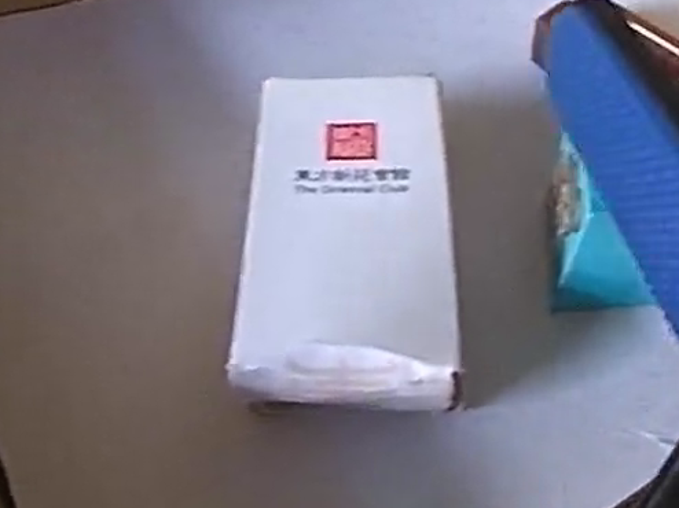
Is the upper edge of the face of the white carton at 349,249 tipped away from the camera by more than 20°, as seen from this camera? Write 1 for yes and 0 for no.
1
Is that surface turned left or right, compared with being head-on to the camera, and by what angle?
3° right.
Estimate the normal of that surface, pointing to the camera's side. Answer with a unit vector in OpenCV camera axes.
(0.03, -0.54, -0.84)
